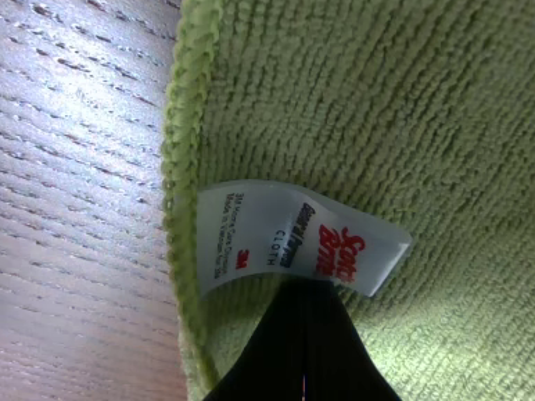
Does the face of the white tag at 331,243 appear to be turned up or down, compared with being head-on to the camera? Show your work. Normal (right, down, forward): (-0.11, 0.58, -0.81)
Result: Down.
